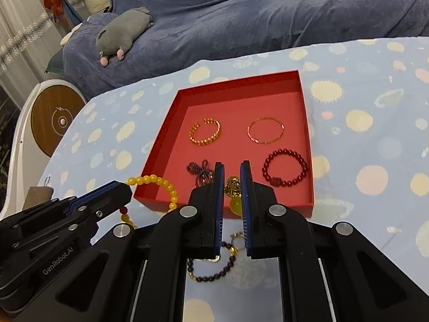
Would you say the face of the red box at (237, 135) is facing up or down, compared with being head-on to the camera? up
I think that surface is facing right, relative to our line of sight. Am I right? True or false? false
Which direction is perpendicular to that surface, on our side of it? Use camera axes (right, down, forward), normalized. x=-0.36, y=-0.53, z=-0.77
